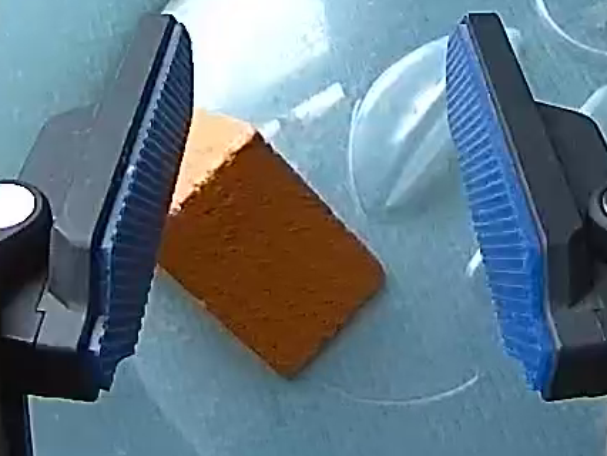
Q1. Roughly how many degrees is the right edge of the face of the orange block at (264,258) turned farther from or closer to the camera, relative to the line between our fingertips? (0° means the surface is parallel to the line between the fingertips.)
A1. farther by 28 degrees

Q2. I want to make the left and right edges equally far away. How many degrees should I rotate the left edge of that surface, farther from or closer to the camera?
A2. turn it farther from the camera by 25 degrees

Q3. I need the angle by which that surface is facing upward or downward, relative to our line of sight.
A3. down by 20 degrees

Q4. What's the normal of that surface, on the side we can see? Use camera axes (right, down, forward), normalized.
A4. (0.44, 0.27, -0.85)

